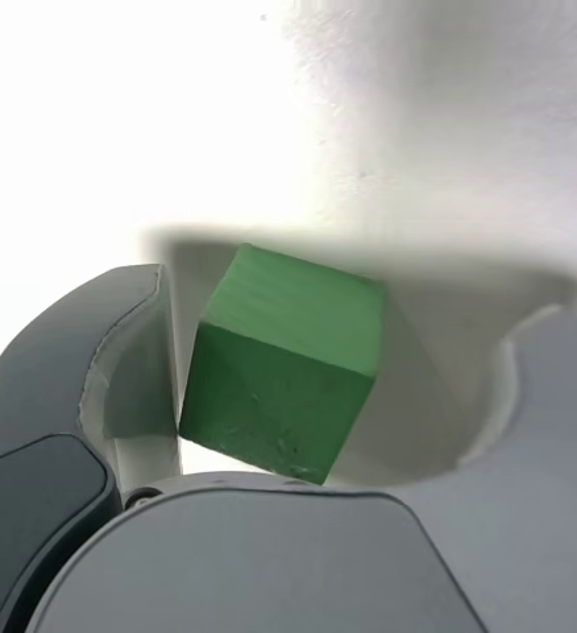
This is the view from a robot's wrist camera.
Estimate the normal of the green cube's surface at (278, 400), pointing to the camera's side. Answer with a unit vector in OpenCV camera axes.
(-0.09, 0.47, -0.88)
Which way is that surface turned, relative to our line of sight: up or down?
Down.
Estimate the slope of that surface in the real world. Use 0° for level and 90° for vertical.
7 degrees.
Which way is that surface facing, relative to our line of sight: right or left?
Left.
